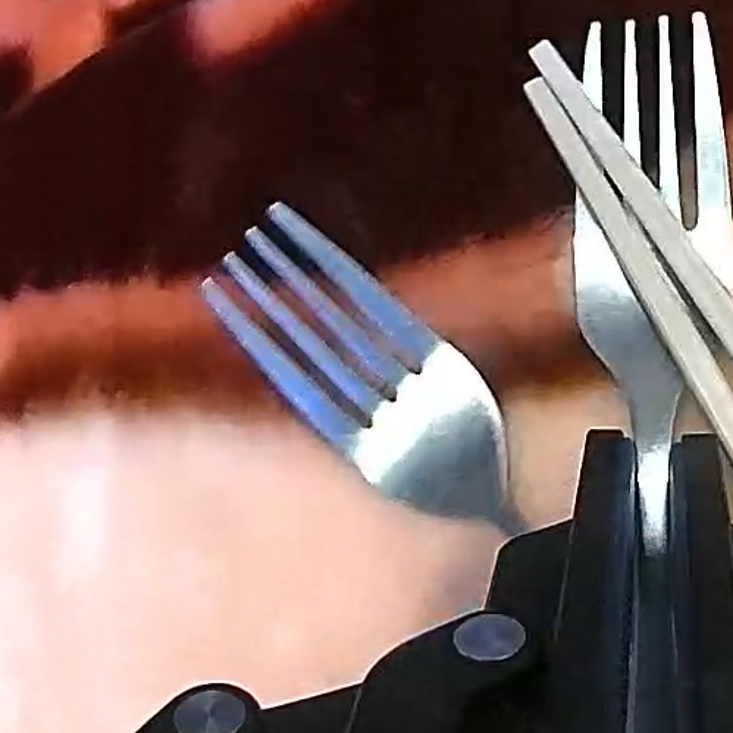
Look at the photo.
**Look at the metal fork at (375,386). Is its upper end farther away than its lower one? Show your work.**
Ends: upper (238,236); lower (521,529)
Axis, lower to upper (right, down, forward): (-0.66, -0.68, 0.32)
Result: Yes

